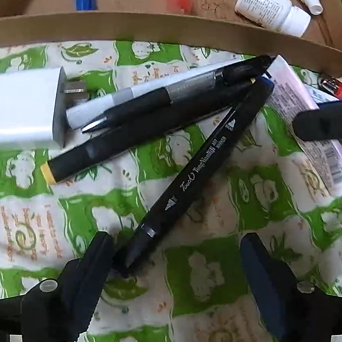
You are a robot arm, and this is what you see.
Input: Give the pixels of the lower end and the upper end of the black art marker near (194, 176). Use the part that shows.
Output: (117, 271) and (269, 79)
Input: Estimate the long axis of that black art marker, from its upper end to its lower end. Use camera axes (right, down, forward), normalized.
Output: x=-0.62, y=0.74, z=-0.26
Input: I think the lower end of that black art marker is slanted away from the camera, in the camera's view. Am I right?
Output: No.
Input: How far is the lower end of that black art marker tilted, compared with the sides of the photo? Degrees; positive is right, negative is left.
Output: -38
